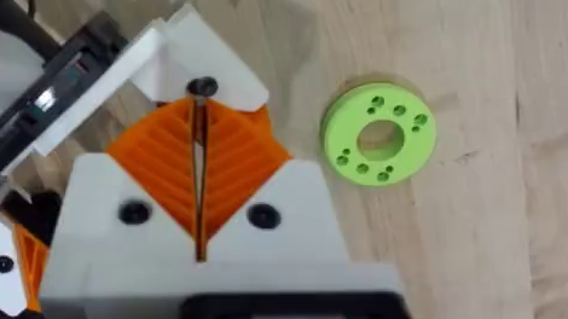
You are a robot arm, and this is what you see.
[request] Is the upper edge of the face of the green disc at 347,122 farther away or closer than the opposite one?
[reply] closer
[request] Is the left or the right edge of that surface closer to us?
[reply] left
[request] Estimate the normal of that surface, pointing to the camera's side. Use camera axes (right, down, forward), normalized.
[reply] (0.11, 0.48, -0.87)
